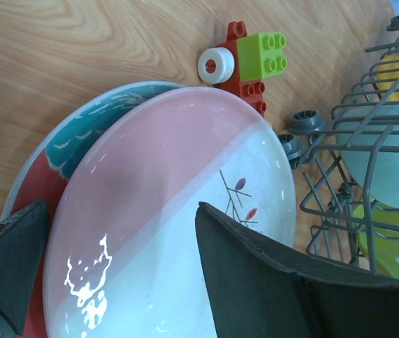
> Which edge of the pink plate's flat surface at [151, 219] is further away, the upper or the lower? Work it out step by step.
Normal (right, down, forward): [0.73, 0.10, -0.67]
Result: The lower edge
